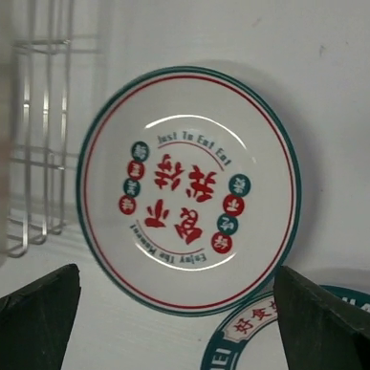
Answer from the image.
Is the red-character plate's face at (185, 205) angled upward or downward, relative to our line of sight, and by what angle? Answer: downward by 6°
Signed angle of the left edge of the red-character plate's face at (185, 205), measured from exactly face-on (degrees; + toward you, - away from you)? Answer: -25
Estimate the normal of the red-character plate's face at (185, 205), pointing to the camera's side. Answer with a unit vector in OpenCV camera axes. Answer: [-0.42, 0.04, -0.91]
